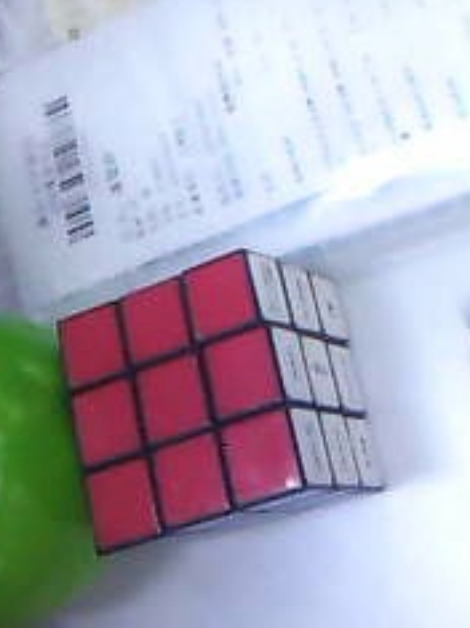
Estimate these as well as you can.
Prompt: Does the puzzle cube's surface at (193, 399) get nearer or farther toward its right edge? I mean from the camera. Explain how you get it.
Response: Normal (right, down, forward): [-0.43, -0.11, -0.89]
Result: nearer

